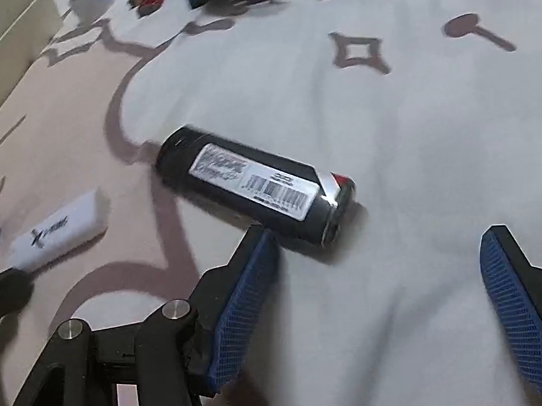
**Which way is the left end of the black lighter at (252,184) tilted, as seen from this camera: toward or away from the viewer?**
away

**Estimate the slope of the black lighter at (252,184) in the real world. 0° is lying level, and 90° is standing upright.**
1°

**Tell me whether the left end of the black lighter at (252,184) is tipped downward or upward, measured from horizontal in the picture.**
up

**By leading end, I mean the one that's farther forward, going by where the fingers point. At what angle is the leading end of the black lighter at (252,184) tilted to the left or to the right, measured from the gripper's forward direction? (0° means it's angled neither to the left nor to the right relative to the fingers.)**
70° left

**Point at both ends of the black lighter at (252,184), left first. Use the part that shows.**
(160,147) and (346,217)

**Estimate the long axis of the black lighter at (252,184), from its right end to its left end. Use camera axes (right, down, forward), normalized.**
(-0.82, -0.30, 0.49)

